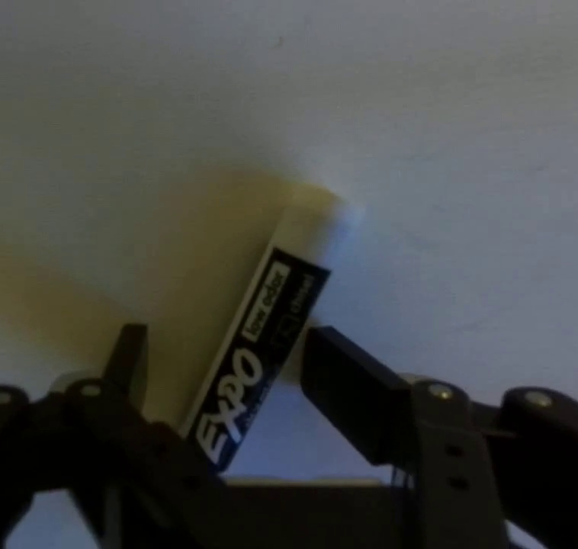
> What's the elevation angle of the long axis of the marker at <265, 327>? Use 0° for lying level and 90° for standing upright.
2 degrees
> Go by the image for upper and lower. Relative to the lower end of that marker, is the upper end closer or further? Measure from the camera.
Closer
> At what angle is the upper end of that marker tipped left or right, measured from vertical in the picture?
26 degrees right
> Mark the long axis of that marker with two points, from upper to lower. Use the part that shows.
<330, 191> and <200, 461>
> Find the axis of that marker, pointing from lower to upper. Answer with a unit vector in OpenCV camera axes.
(0.42, -0.90, -0.10)
